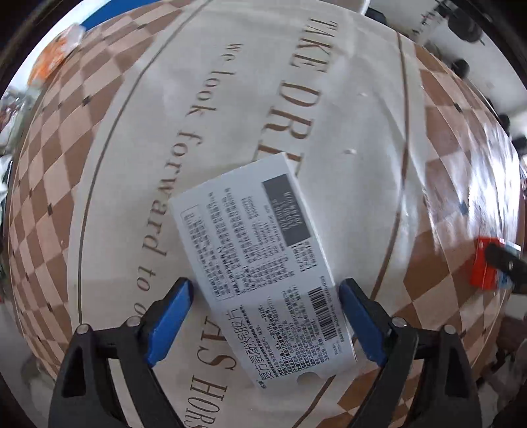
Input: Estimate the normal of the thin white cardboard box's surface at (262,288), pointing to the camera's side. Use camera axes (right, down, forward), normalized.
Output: [-0.03, -0.03, -1.00]
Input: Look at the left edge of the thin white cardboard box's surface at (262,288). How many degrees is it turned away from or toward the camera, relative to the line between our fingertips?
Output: away by 2°
